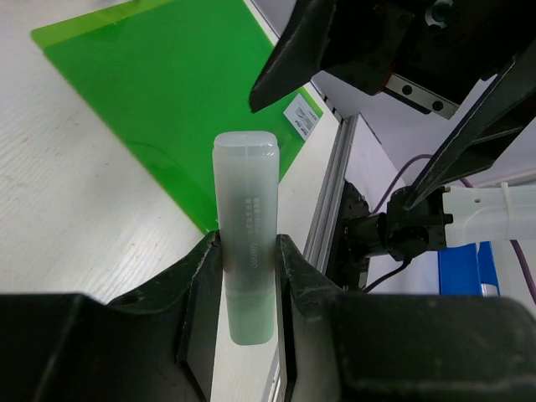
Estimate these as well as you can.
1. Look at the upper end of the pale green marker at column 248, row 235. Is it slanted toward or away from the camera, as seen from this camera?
toward
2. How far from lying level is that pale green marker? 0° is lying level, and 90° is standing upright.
32°
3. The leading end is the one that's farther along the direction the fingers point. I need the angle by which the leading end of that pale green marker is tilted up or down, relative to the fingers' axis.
up by 71°
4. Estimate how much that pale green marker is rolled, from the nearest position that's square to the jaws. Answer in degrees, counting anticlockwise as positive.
1
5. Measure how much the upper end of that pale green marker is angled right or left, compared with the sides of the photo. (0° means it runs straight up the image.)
left by 3°
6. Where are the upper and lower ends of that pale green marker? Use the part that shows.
column 242, row 132 and column 254, row 344
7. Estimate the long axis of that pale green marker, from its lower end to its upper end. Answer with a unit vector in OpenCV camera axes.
[-0.02, -0.85, -0.52]
